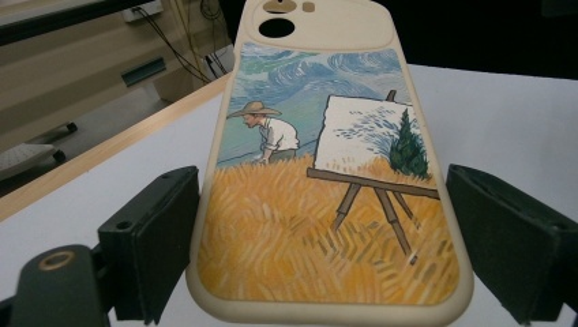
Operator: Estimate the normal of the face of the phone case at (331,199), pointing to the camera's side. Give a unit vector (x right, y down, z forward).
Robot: (-0.04, -0.54, -0.84)
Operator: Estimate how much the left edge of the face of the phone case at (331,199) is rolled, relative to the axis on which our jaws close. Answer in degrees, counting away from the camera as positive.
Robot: 2
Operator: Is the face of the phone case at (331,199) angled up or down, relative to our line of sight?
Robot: Up
